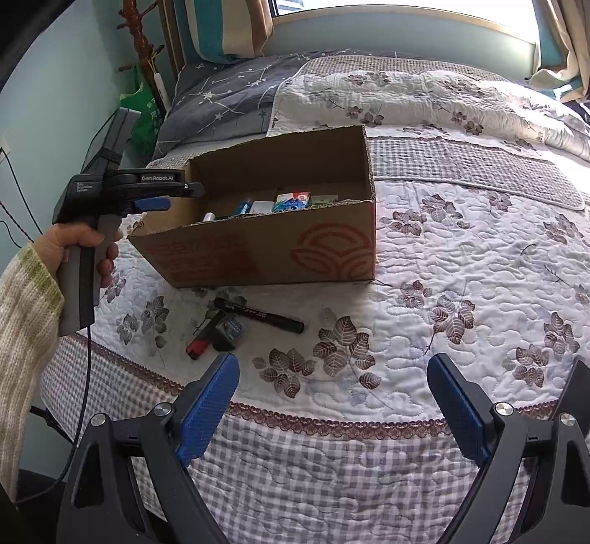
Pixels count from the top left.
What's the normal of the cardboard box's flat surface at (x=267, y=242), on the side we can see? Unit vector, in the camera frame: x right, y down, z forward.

x=-0.11, y=0.81, z=-0.57

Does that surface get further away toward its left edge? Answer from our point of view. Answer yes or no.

yes

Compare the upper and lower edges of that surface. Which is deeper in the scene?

the lower edge

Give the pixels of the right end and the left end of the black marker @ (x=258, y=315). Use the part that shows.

(x=303, y=329) and (x=214, y=301)

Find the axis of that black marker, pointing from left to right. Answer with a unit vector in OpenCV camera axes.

x=0.91, y=0.20, z=-0.37

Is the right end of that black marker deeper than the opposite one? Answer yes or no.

no

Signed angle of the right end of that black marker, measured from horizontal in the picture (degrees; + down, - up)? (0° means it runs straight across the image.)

17

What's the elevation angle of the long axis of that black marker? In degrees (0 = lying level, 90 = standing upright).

3°

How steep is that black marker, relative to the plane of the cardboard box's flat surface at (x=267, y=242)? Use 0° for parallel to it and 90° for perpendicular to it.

16°

